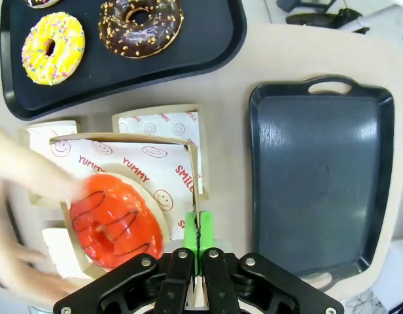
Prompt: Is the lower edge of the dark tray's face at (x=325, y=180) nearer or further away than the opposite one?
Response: further away

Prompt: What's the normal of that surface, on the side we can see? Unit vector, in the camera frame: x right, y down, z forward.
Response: [0.01, 0.20, -0.98]

